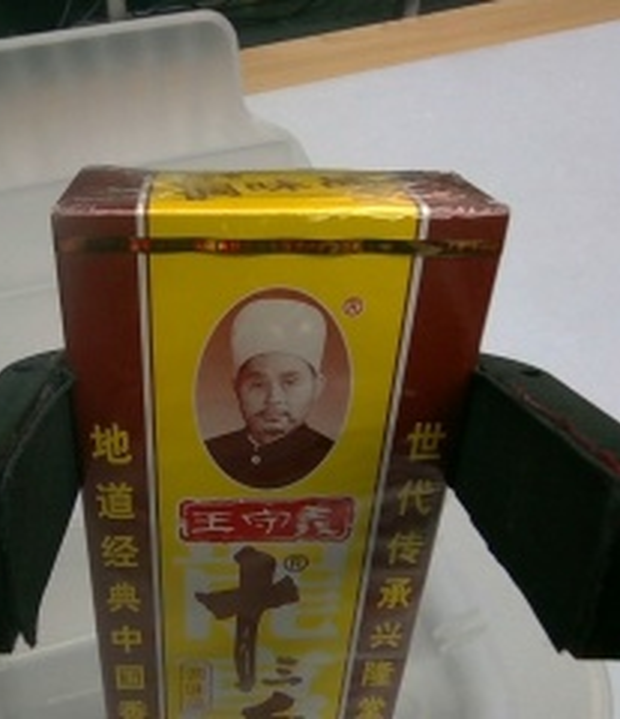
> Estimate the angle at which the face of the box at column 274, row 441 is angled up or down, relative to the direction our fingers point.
5° down
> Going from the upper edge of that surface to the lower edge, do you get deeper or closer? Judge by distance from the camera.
Deeper
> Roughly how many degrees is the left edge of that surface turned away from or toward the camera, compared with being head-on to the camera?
7° toward the camera
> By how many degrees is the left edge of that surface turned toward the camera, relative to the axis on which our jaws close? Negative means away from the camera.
1
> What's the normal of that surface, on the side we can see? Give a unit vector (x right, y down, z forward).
[0.17, 0.37, -0.91]
